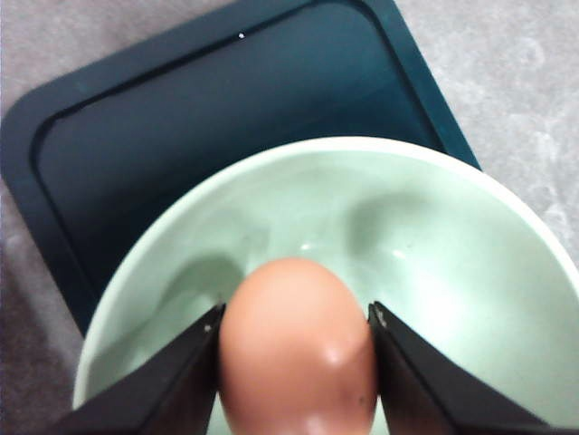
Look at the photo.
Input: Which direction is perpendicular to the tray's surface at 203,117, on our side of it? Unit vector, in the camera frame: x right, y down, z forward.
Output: (0.07, -0.07, -1.00)
